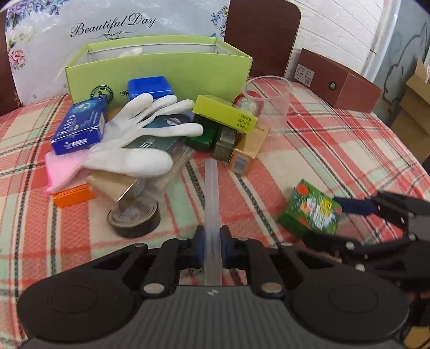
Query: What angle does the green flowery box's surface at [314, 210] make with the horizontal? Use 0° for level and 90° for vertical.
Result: 3°
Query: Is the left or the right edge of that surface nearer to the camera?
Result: Left
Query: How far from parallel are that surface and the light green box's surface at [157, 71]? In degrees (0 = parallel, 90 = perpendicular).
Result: 86°
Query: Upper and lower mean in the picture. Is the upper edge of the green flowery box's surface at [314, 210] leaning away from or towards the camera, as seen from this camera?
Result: Away
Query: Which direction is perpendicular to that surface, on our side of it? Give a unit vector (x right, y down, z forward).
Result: x=0.13, y=-0.67, z=-0.73
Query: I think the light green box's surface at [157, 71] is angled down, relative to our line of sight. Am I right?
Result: Yes
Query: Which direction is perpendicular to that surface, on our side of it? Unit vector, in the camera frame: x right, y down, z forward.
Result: x=0.34, y=0.76, z=-0.55
